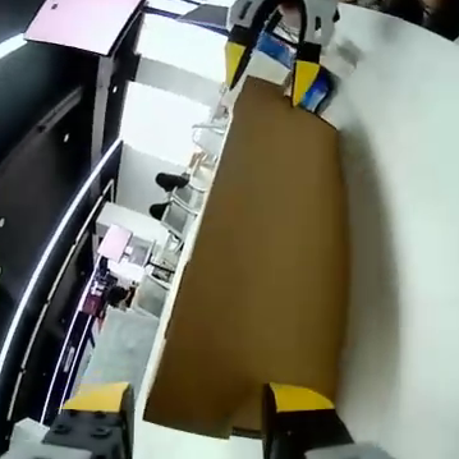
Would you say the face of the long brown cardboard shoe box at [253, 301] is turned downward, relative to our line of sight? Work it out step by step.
Normal (right, down, forward): x=0.46, y=-0.44, z=-0.77
Result: nope

